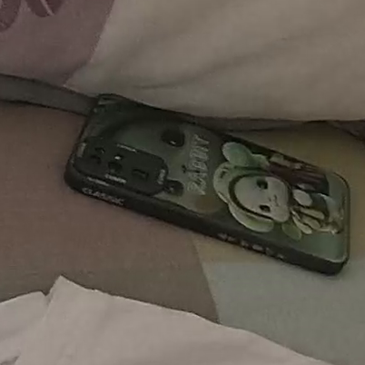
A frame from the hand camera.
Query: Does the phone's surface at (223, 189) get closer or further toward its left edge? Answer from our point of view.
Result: closer
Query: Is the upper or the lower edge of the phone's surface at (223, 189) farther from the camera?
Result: upper
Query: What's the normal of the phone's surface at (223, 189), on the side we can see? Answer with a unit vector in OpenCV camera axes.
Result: x=0.29, y=-0.68, z=-0.68
